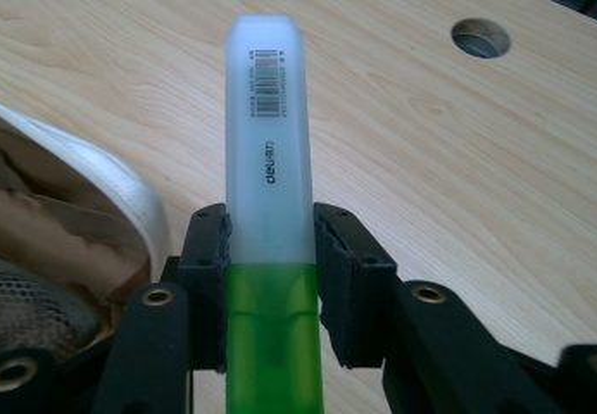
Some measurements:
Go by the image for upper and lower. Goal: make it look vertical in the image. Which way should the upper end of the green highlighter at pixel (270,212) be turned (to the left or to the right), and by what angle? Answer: Turn it 3 degrees to the right.
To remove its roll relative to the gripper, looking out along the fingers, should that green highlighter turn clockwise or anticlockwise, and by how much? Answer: Turn it 2 degrees clockwise.
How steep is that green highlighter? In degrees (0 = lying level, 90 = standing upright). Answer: 11 degrees.
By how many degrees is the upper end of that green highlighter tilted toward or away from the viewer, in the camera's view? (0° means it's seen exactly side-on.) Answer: 18 degrees away from the viewer.
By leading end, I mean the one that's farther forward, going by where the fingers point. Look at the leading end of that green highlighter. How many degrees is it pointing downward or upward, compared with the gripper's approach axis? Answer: 57 degrees upward.
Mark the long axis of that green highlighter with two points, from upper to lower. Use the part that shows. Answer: (260,14) and (280,413)
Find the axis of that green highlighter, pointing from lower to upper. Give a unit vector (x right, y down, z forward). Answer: (-0.07, -0.97, 0.25)
